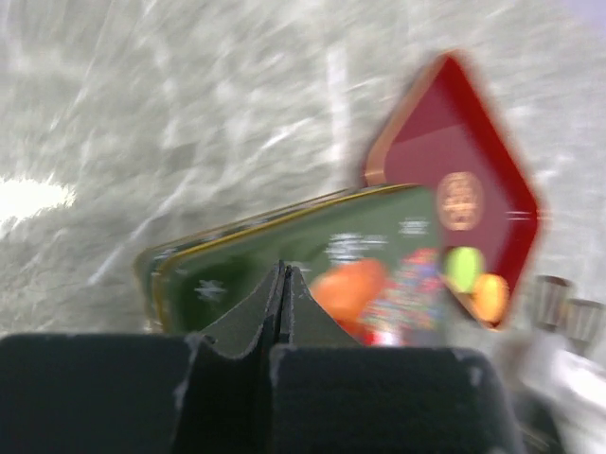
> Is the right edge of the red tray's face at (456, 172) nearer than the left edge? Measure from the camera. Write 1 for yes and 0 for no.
0
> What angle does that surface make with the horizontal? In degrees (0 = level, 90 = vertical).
1°.
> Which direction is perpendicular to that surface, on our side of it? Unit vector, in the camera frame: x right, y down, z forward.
[0.54, 0.00, -0.84]
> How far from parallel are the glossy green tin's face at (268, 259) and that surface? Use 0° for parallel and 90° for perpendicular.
5°.
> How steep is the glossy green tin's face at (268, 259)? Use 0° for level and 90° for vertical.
5°.
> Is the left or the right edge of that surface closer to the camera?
The left edge.
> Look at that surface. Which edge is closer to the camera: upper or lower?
The upper edge.
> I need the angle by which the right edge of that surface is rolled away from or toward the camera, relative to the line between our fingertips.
30° away from the camera.
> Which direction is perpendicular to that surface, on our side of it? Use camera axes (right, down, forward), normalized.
[0.50, 0.07, -0.87]
